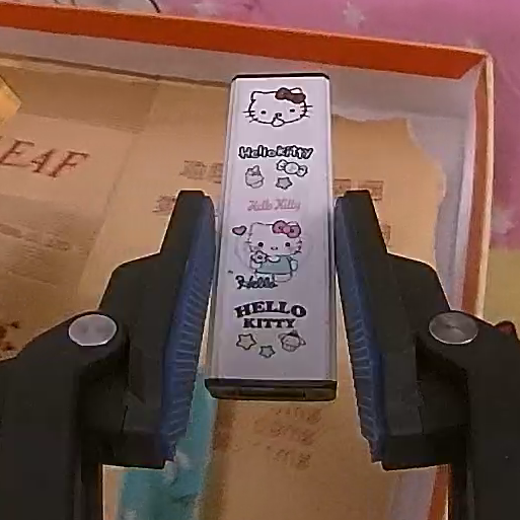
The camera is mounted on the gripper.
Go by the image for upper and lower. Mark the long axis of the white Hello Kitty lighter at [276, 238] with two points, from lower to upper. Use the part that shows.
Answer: [266, 401] and [286, 73]
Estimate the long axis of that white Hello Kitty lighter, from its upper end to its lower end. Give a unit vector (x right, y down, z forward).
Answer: x=-0.07, y=0.93, z=-0.35
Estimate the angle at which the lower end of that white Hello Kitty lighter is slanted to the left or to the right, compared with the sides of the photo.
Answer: Left by 3 degrees.
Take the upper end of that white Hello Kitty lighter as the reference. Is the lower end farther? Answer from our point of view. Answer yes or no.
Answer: No.
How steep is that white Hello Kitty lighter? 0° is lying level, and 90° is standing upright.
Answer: 1 degree.
